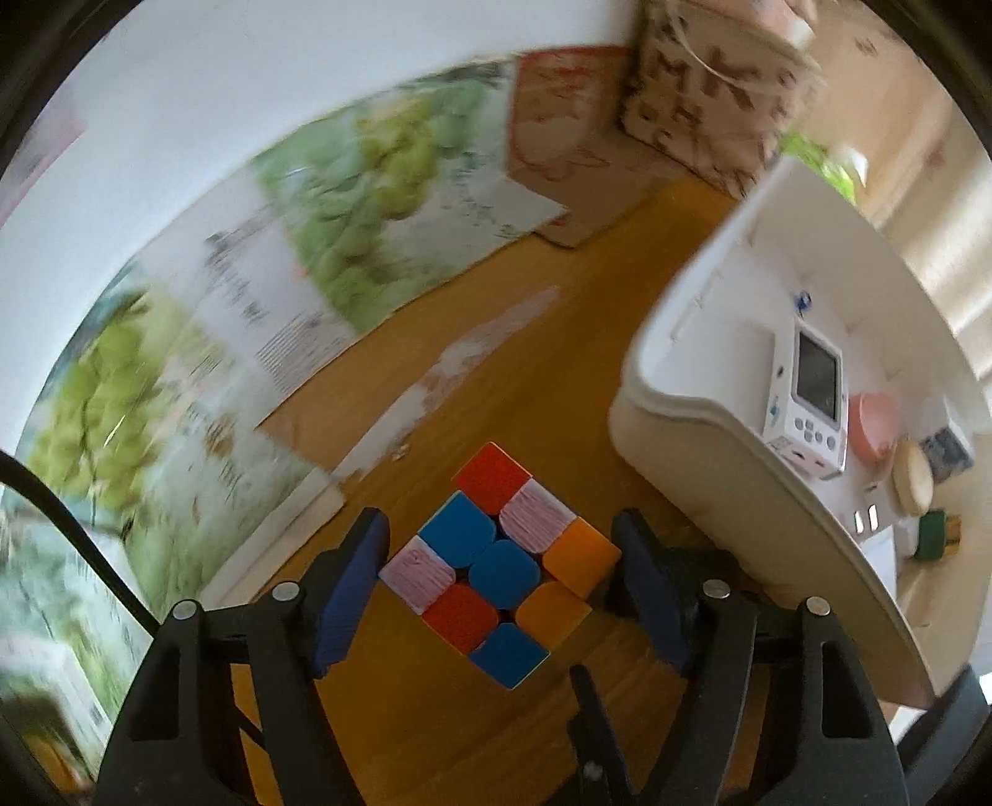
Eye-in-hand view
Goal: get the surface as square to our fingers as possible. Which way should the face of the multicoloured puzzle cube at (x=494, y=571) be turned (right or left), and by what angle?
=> Turn it 2° right
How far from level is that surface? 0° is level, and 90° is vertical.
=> 2°
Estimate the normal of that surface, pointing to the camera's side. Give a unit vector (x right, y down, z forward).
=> x=-0.01, y=-0.38, z=-0.93
